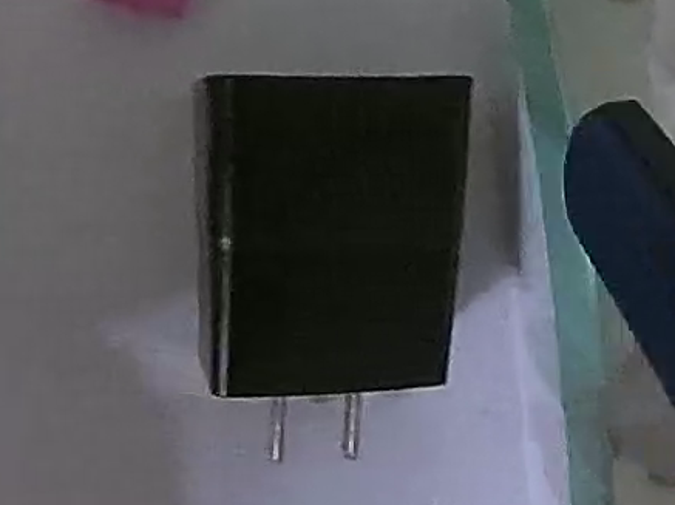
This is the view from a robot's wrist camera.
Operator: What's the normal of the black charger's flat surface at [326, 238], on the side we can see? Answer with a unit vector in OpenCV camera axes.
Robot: [0.24, 0.19, -0.95]
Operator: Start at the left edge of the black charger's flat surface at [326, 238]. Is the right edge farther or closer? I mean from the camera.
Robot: farther
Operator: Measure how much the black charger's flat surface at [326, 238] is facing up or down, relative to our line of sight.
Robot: 11 degrees down
